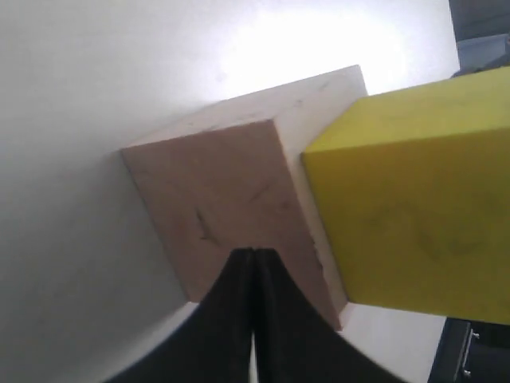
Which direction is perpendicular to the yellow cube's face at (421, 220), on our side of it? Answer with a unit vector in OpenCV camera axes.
(-0.51, 0.44, -0.73)
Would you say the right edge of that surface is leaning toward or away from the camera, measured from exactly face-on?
toward
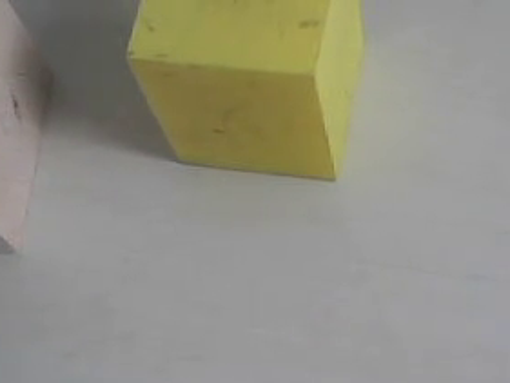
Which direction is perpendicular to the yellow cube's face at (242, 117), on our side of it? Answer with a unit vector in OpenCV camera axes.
(-0.22, 0.86, -0.47)
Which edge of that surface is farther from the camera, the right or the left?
left
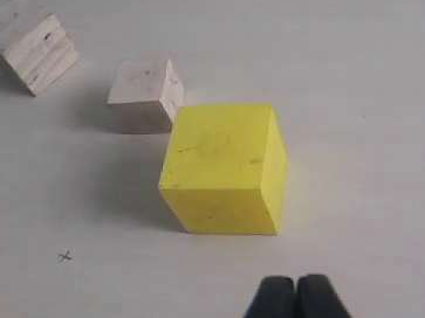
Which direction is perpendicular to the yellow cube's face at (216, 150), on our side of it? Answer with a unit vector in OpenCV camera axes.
(-0.25, -0.55, -0.80)
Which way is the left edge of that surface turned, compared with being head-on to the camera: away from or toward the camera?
away
